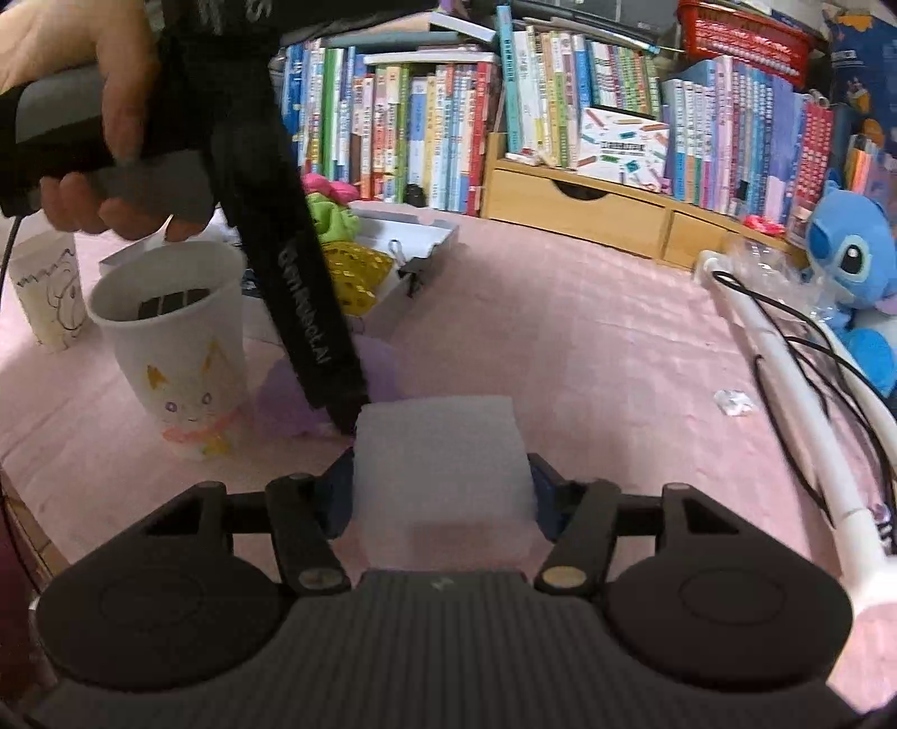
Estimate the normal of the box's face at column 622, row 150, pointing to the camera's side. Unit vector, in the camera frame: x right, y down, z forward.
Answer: x=-0.33, y=0.48, z=-0.81
